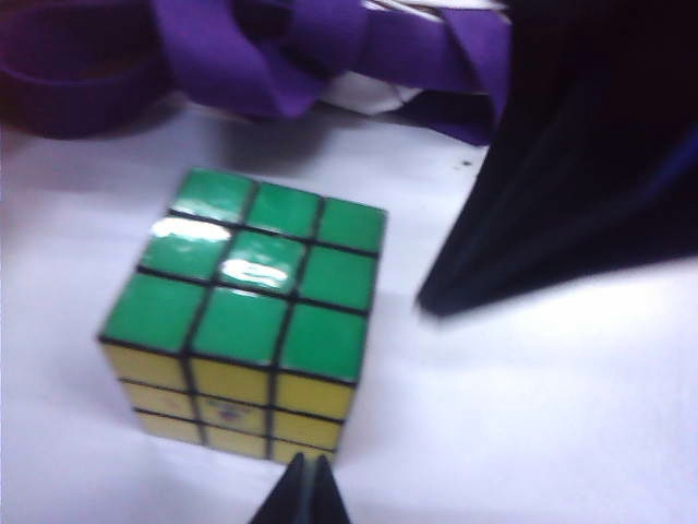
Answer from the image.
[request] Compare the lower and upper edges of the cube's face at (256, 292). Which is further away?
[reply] The upper edge.
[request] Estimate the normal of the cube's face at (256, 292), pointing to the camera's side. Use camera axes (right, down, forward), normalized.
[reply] (0.11, -0.62, -0.78)
